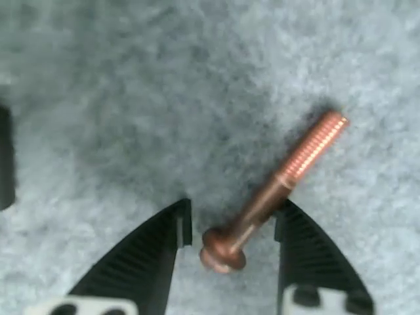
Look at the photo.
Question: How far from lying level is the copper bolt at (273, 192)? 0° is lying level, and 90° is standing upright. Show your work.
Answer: Ends: upper (341, 113); lower (208, 268)
Axis, lower to upper (right, down, forward): x=0.55, y=-0.77, z=-0.34
Up: x=0.04, y=0.46, z=-0.89
Result: 2 degrees.

